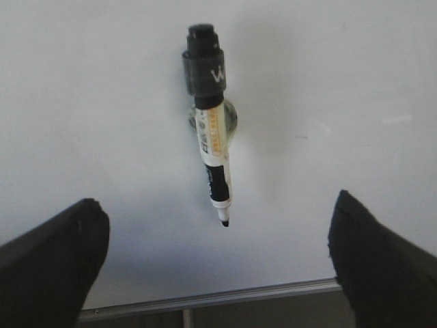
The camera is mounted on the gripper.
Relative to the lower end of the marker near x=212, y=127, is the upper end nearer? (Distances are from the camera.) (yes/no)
yes
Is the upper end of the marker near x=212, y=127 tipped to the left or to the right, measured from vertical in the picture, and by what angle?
left by 7°
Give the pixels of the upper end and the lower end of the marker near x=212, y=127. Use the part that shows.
x=199, y=24 and x=224, y=226
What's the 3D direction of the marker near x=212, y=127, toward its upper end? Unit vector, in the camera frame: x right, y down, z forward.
[-0.10, -0.83, -0.55]
